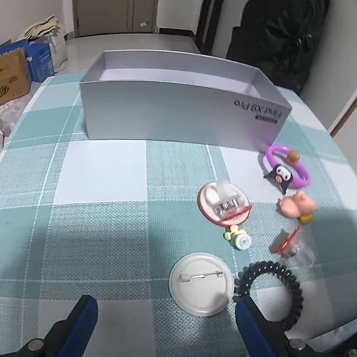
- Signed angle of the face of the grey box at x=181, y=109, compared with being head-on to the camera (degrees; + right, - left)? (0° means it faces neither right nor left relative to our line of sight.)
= 4
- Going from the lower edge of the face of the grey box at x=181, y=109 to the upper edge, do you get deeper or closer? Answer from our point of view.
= closer
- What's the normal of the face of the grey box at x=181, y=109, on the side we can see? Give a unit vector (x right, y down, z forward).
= x=0.05, y=0.76, z=-0.65
